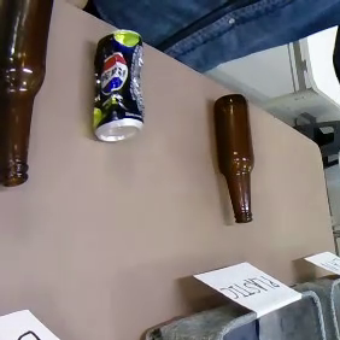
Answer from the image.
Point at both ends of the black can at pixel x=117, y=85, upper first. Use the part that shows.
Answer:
x=119, y=30 and x=118, y=141
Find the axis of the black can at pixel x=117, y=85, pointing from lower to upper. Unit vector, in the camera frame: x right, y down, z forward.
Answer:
x=-0.12, y=-0.96, z=0.24
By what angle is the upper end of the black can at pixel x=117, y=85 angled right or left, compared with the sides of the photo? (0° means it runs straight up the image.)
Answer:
0°
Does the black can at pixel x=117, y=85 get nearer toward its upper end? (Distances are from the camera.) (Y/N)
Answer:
N
